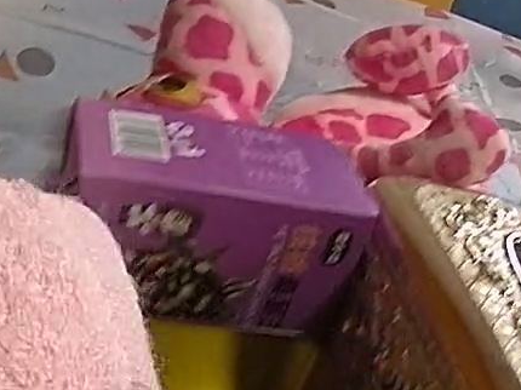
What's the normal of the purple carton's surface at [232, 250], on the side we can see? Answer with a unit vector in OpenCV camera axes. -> (0.22, 0.53, -0.82)
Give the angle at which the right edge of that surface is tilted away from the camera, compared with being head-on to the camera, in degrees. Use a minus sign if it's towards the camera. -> 14
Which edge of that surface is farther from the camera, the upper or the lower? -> lower
